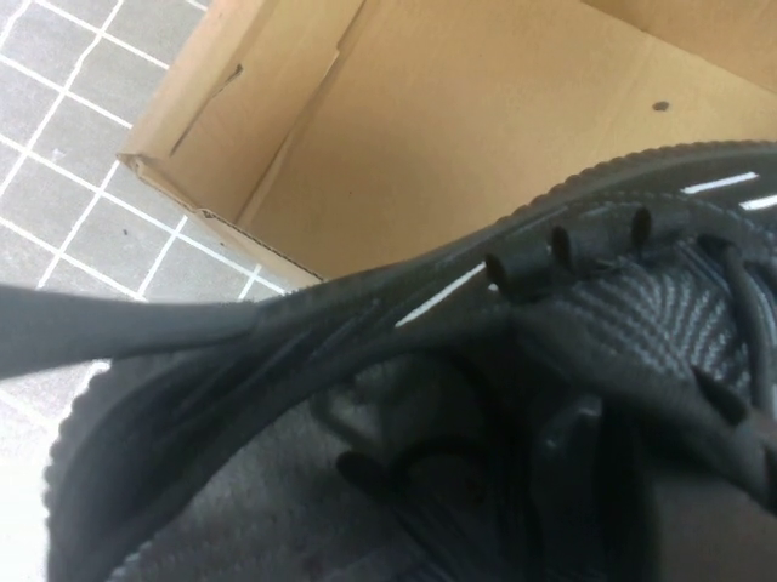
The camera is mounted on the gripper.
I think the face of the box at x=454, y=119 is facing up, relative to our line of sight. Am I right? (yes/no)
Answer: Yes.
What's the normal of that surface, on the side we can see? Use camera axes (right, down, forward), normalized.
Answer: x=-0.09, y=-0.17, z=-0.98
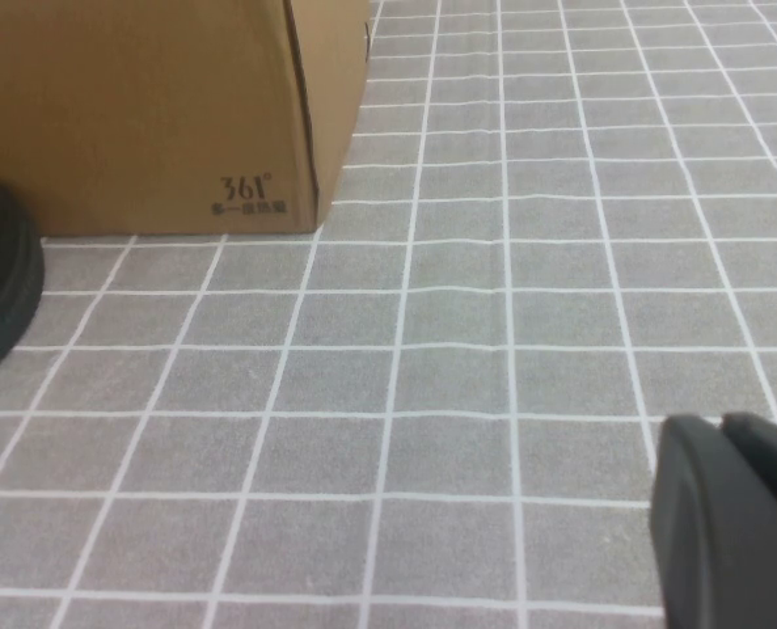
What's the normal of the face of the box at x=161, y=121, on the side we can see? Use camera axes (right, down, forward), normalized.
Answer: x=-0.07, y=0.68, z=-0.73
